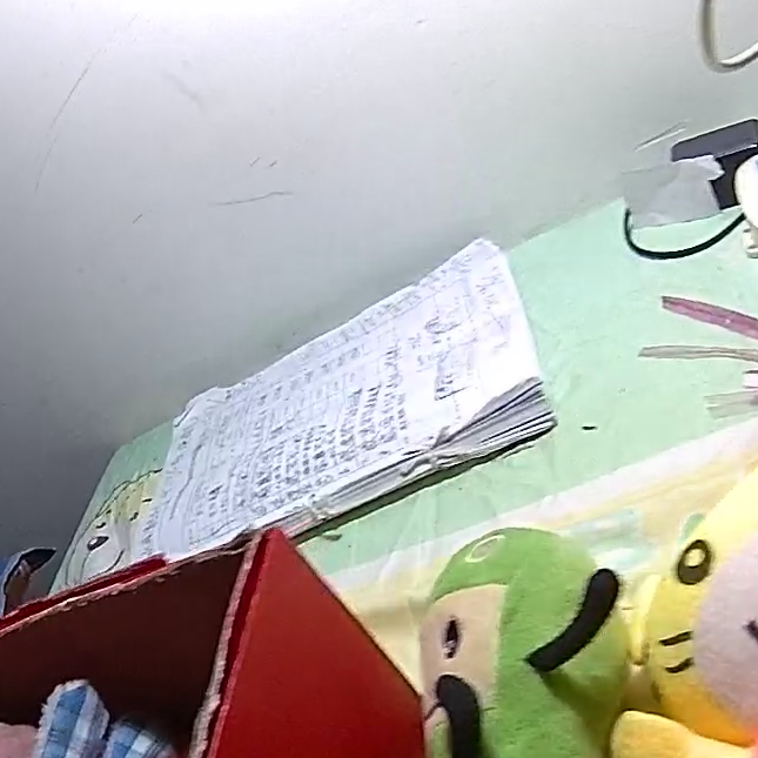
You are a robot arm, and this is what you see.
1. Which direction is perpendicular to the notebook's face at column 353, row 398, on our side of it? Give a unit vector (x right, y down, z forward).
x=-0.51, y=-0.76, z=-0.41
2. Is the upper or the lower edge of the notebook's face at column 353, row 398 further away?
upper
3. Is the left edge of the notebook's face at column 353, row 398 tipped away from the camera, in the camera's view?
yes
